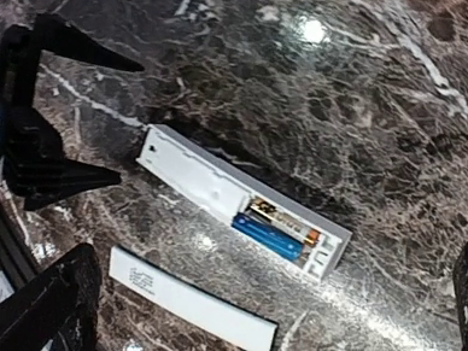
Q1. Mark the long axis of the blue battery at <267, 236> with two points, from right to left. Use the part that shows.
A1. <301, 253> and <234, 218>

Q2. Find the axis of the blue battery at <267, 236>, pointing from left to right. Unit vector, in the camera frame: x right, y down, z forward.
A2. (0.80, 0.41, -0.44)

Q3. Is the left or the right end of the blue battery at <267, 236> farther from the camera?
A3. Left.

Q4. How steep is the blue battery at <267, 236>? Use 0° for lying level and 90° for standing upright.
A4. 2 deg.

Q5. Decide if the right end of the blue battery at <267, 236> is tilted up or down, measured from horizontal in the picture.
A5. Down.

